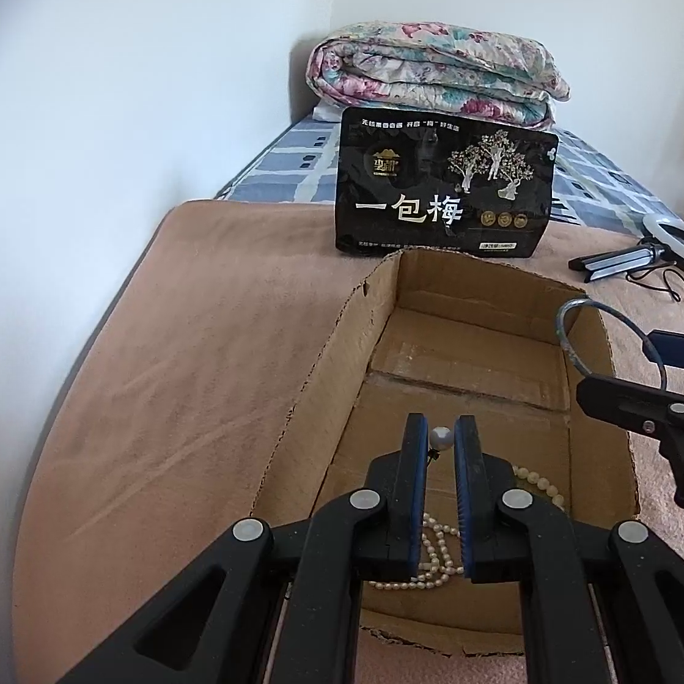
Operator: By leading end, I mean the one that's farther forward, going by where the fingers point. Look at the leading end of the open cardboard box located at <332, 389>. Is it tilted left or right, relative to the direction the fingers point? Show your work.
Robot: Ends: upper <396, 255>; lower <277, 526>
Axis, lower to upper (right, down, forward): (0.34, -0.68, 0.65)
Fingers: (0.23, -0.29, 0.93)
Result: right
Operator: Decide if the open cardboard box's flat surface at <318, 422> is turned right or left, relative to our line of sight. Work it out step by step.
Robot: Normal (right, down, forward): (0.92, 0.06, -0.40)
Result: right
